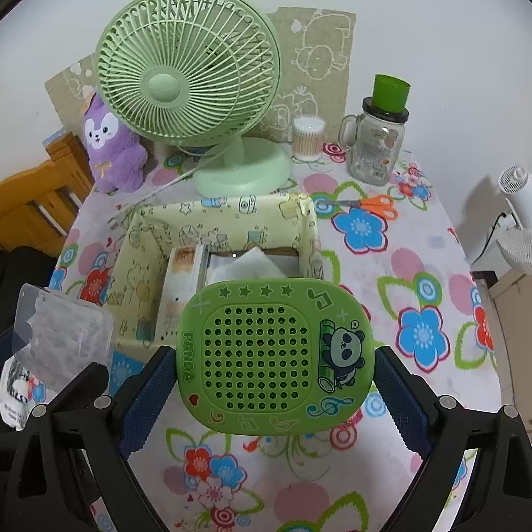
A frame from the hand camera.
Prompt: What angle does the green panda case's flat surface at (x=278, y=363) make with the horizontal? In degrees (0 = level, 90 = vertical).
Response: 12°

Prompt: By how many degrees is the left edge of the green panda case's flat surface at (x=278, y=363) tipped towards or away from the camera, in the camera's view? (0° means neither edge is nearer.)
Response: 0°

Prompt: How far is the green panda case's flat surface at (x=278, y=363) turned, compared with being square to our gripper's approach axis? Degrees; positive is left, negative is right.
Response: 1

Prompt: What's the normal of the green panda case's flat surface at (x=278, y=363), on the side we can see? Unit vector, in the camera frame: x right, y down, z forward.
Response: [-0.05, -0.33, -0.94]

